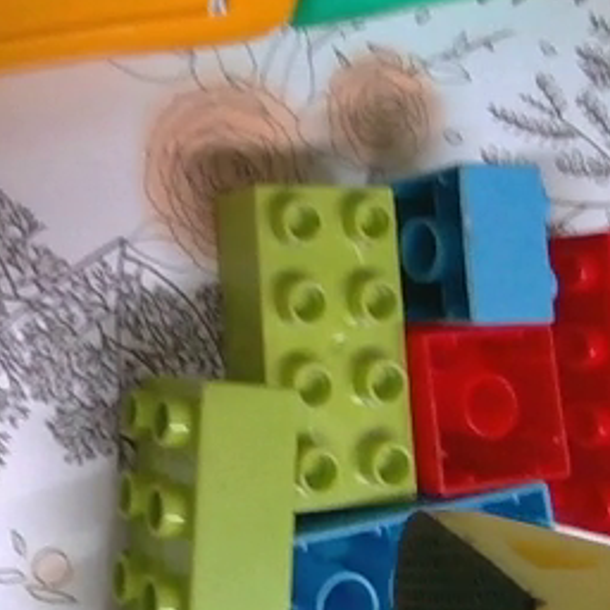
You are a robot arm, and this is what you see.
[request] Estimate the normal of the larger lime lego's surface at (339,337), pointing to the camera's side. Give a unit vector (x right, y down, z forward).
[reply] [0.46, -0.05, -0.88]
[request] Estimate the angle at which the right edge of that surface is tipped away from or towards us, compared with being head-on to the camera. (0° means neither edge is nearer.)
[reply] Away from us by 30°
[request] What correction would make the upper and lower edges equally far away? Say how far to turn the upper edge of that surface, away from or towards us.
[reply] Turn it towards us by 1°
